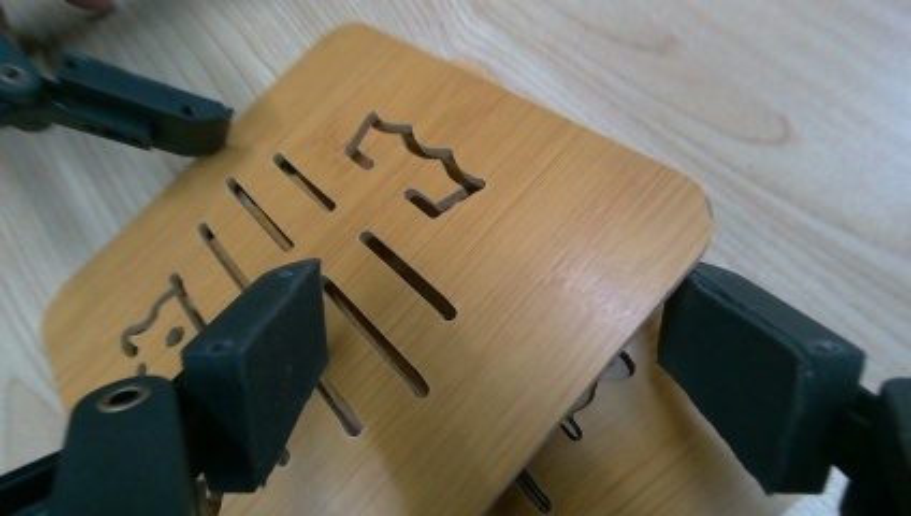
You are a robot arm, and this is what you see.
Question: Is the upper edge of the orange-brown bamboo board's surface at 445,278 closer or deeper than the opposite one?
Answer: Deeper.

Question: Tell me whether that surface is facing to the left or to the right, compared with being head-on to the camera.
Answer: To the left.

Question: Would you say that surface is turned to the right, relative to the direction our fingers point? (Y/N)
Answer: N

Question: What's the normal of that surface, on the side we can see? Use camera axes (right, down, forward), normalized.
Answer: x=-0.28, y=-0.37, z=-0.89

